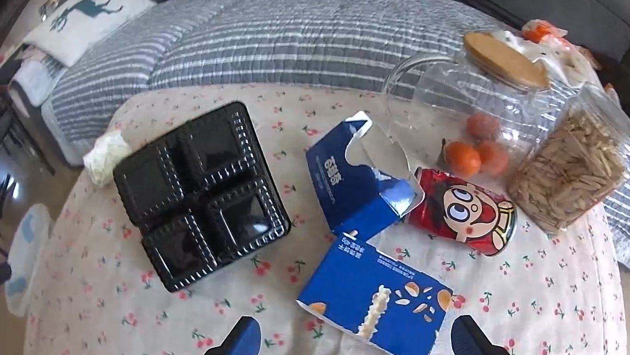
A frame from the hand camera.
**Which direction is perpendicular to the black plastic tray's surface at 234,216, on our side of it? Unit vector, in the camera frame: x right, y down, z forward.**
[0.28, 0.02, -0.96]

